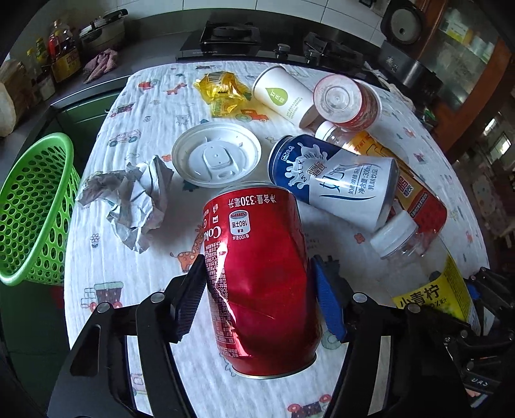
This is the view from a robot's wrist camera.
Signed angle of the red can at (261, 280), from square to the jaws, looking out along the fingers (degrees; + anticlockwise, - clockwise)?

12

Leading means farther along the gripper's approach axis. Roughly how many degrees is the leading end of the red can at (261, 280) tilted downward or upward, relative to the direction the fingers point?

54° up.

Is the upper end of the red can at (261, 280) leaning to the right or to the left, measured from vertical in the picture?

Left.

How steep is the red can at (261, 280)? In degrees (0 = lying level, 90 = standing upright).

6°.

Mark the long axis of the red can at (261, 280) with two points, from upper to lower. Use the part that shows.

(245, 181) and (279, 377)

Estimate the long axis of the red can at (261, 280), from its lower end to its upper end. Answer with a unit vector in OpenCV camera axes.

[-0.16, -0.93, 0.34]

